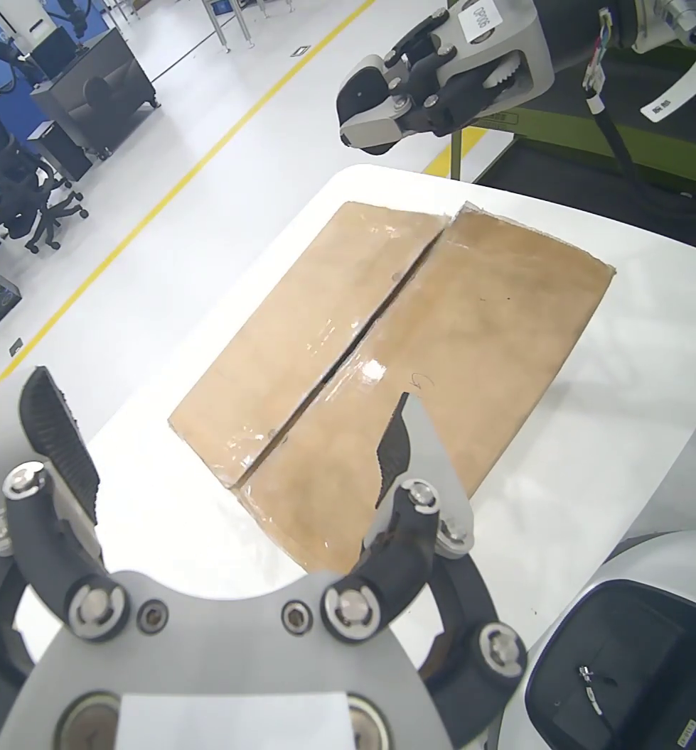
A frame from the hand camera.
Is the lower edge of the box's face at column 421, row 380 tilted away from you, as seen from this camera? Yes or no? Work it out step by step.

Normal (right, down, forward): [-0.11, -0.39, -0.92]
Result: No

